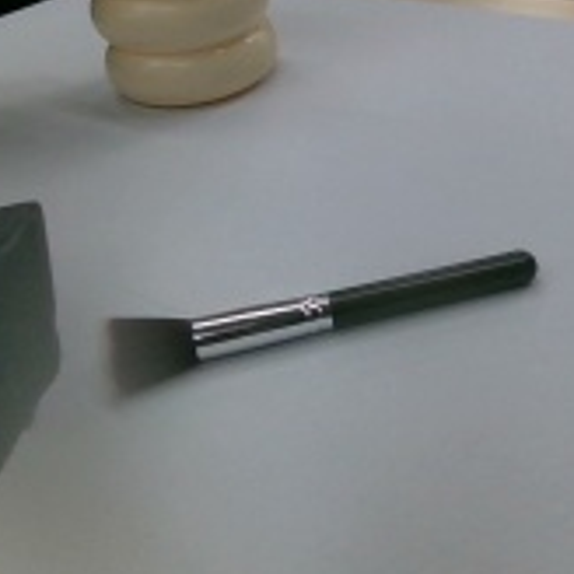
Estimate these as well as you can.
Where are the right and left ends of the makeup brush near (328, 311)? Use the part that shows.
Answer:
(536, 266) and (114, 357)
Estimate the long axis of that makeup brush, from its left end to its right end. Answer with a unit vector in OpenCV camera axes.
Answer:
x=0.98, y=-0.20, z=0.01
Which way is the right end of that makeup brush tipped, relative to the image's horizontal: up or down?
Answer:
up
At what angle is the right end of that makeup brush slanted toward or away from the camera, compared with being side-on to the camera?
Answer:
3 degrees away from the camera
